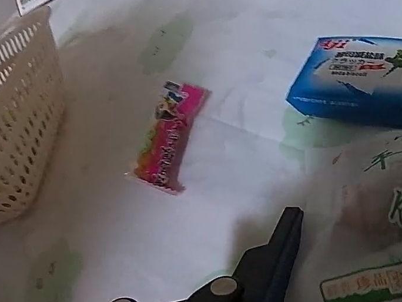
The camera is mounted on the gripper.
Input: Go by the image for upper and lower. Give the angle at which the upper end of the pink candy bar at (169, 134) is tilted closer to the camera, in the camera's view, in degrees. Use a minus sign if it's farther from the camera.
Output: -34
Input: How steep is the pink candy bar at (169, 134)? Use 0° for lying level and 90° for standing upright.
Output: 1 degree
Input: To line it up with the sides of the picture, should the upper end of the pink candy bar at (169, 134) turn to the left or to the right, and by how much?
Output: turn it left by 18 degrees
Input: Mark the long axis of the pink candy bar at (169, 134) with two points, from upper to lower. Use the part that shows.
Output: (188, 81) and (153, 186)
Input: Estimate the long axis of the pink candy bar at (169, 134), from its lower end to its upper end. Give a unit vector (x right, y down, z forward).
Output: [0.23, -0.82, 0.53]
